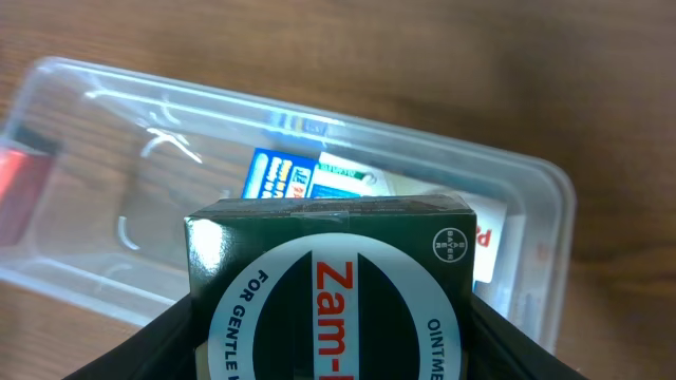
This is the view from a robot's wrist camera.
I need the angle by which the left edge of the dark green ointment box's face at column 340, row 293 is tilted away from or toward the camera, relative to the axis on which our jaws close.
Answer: 0°
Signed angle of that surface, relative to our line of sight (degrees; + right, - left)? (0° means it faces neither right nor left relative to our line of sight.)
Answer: 1
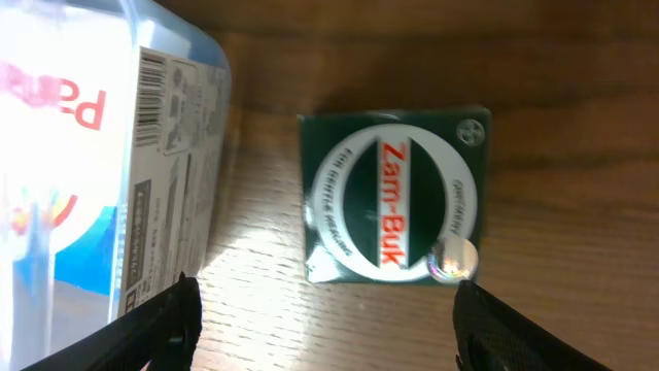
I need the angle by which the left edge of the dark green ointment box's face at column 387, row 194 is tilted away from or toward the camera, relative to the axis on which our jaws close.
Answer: 7° away
